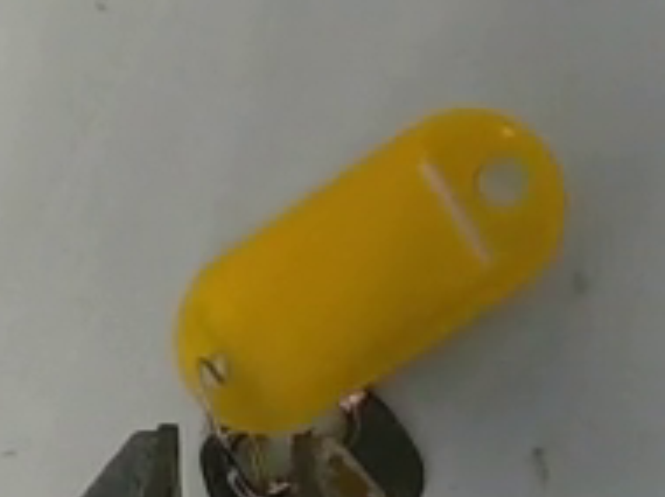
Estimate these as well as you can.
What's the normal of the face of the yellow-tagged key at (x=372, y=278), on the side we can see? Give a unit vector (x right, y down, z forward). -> x=-0.17, y=-0.10, z=-0.98
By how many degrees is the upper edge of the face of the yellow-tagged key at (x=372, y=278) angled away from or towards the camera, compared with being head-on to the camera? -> Away by 5°
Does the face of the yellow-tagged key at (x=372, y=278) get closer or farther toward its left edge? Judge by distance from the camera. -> Farther
